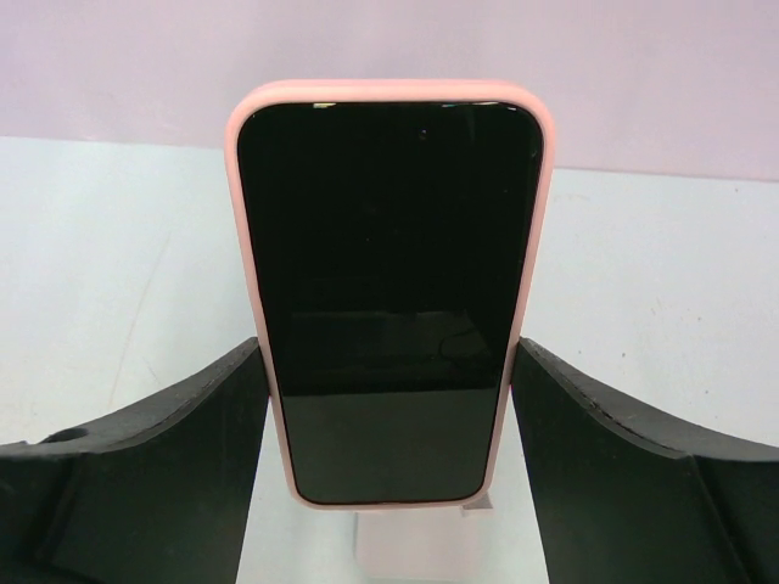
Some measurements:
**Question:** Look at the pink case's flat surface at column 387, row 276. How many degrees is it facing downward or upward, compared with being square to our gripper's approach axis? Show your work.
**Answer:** Normal (right, down, forward): [0.04, 0.51, -0.86]
Fingers: [0.01, -0.77, 0.64]
Result: 20 deg upward

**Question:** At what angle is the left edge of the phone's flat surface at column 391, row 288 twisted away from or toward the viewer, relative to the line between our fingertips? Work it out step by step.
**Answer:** Normal (right, down, forward): [0.04, 0.51, -0.86]
Line between the fingertips: [1.00, -0.01, -0.02]
Result: 3 deg toward the viewer

